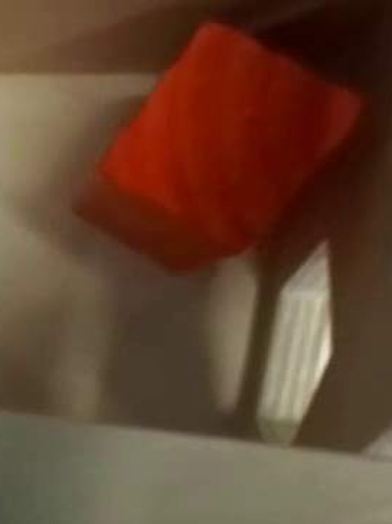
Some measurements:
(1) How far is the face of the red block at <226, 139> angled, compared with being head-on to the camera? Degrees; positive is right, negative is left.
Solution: 2
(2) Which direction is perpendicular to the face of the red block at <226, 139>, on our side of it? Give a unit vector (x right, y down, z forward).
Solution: x=0.03, y=0.12, z=-0.99
